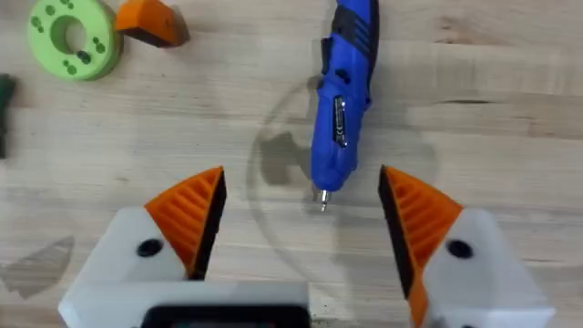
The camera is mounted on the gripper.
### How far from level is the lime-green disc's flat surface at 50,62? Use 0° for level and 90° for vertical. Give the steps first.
Normal (right, down, forward): x=-0.05, y=0.17, z=-0.99
Up: x=-0.05, y=0.17, z=-0.98
Result: 0 degrees

